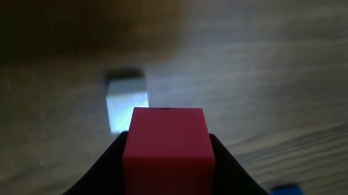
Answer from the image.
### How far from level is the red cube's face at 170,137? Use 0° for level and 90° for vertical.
81°.

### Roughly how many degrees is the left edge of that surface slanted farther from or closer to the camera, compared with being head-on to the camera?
Closer by 3°.

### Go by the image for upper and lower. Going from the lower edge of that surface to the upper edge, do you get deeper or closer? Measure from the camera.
Deeper.

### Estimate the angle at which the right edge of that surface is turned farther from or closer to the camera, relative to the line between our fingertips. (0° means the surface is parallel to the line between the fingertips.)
Farther by 2°.

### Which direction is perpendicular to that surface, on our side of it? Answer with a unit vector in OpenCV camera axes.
(0.04, -0.84, -0.53)

